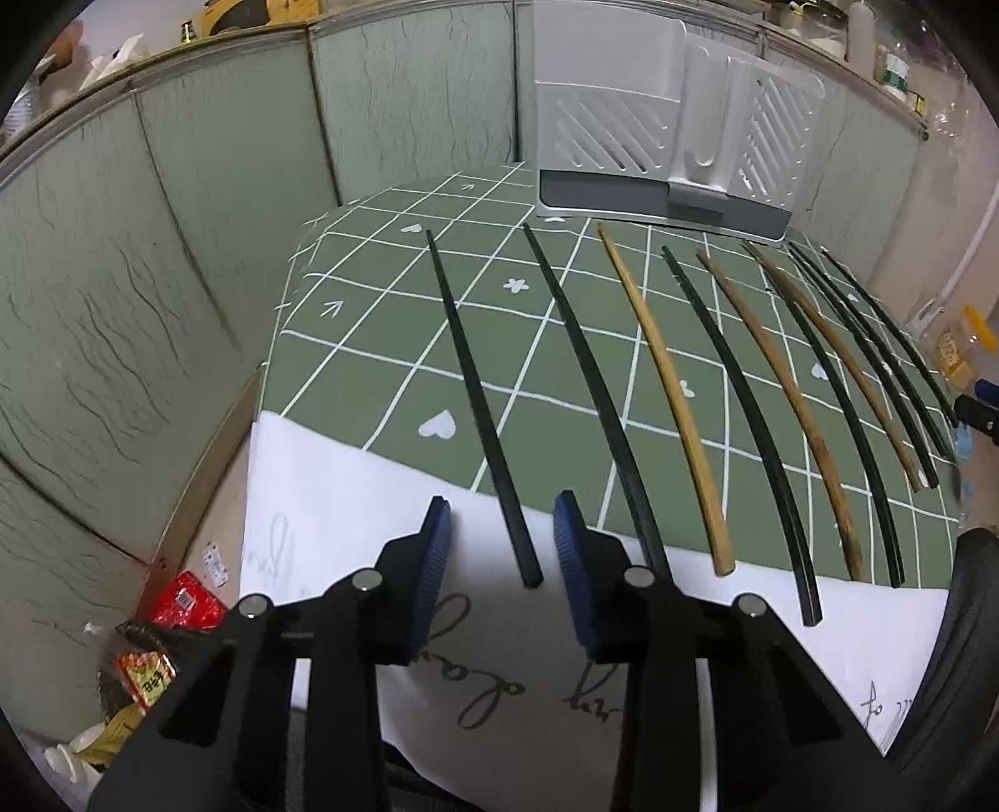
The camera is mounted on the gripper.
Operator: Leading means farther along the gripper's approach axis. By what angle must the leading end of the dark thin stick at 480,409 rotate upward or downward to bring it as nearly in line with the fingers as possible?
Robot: turn it downward by 38°
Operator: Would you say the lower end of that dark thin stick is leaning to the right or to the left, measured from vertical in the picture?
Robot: to the right
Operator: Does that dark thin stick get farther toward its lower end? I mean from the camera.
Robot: nope
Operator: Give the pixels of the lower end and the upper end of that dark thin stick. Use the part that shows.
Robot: 535,587 and 427,229
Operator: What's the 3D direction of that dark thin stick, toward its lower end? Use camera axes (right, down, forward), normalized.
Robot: [0.26, 0.77, -0.59]
